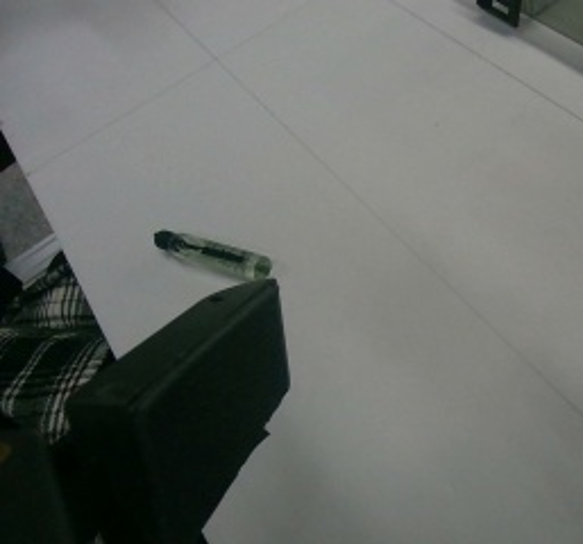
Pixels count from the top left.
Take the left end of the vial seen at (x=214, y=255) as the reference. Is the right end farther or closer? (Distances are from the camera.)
Closer

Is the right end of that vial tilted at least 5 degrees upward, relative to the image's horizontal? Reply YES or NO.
NO

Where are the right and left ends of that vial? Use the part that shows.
(x=269, y=272) and (x=154, y=237)

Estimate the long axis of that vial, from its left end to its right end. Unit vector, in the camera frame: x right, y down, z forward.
[0.78, 0.25, -0.57]

